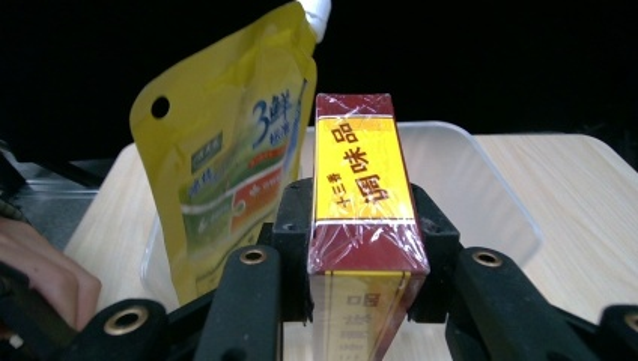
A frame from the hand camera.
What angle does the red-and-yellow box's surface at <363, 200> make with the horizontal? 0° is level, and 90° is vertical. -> 7°.
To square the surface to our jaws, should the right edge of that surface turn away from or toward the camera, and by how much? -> Turn it toward the camera by 1°.
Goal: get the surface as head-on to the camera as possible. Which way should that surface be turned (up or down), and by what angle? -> Turn it down by 36°.
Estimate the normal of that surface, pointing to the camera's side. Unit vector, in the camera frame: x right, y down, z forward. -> [0.02, -0.64, -0.77]
